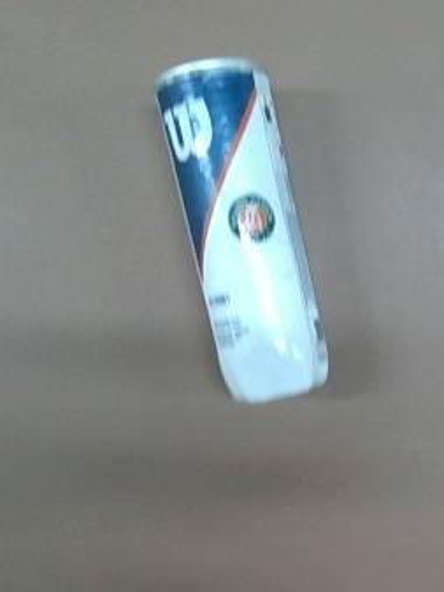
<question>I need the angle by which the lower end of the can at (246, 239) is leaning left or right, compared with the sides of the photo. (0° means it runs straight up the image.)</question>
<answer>Right by 13°.</answer>
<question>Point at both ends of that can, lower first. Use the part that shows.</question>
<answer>(283, 397) and (205, 59)</answer>
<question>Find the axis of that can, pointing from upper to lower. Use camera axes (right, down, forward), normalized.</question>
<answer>x=0.22, y=0.98, z=0.05</answer>
